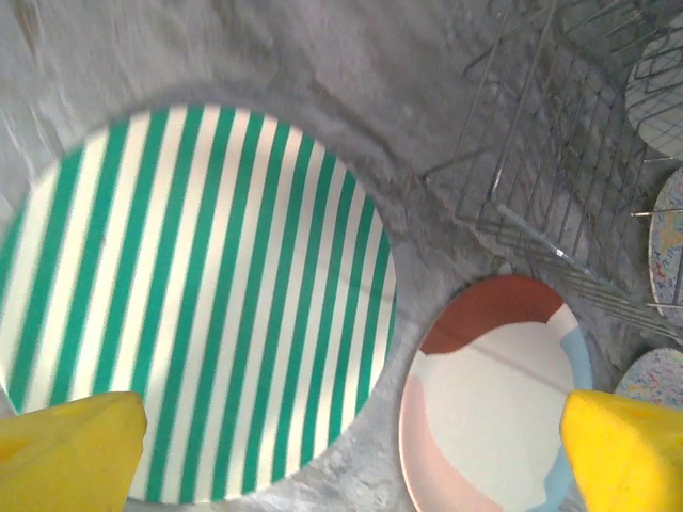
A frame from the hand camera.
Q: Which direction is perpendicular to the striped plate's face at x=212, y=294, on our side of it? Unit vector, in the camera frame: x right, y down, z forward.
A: (0.46, -0.03, -0.89)
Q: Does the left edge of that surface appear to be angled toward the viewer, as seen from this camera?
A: yes
